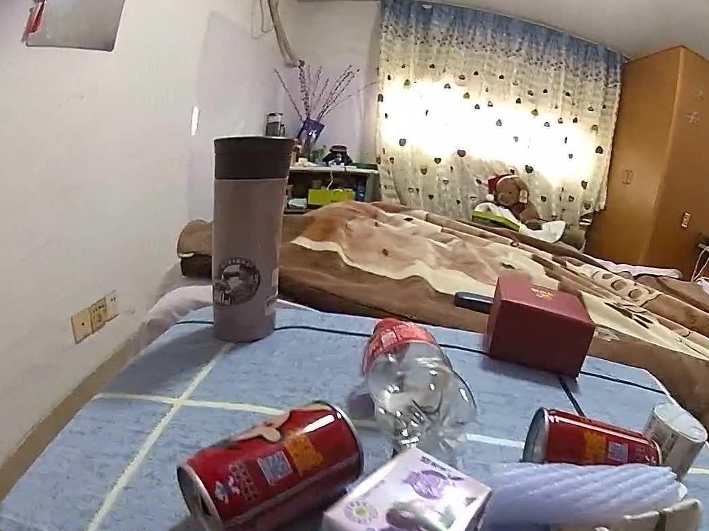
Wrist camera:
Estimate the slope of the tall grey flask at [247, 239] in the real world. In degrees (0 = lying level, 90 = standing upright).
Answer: 86 deg
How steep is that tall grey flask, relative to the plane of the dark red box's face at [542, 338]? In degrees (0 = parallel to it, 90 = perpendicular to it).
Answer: 0 deg
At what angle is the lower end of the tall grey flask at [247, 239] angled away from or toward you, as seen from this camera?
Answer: 10 deg away
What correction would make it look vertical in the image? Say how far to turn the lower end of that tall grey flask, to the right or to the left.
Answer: Turn it 5 deg right
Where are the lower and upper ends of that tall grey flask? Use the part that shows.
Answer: [242, 344] and [260, 136]
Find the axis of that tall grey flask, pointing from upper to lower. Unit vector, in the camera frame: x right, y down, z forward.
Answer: x=-0.14, y=0.97, z=0.22
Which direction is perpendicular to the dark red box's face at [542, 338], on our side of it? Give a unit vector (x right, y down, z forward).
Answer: x=-0.27, y=0.17, z=-0.95
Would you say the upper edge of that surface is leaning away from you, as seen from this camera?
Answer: No
